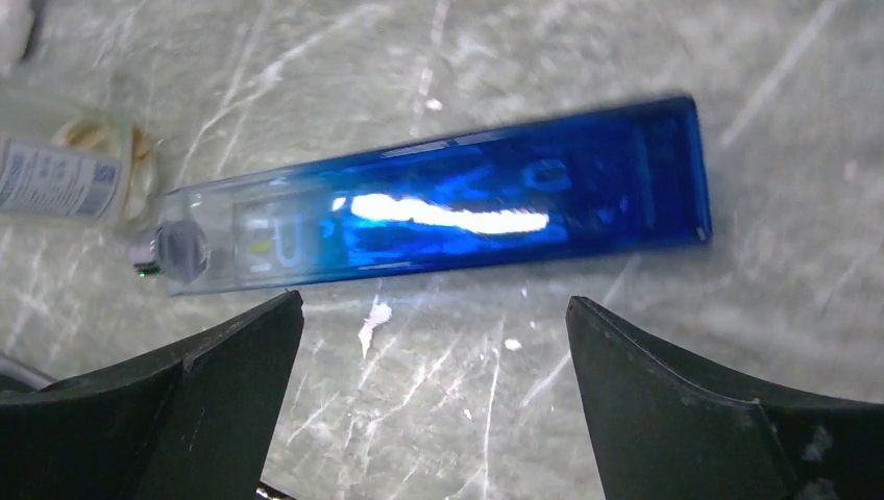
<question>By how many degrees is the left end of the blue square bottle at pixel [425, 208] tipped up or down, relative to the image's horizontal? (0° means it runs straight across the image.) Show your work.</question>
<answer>Ends: left [128, 245]; right [706, 174]
Result: 7° down</answer>
